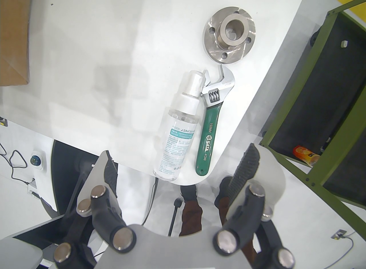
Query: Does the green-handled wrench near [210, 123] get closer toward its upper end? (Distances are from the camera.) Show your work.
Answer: Ends: upper [222, 64]; lower [199, 175]
Axis, lower to upper (right, down, forward): (0.12, -0.94, -0.31)
Result: Yes.
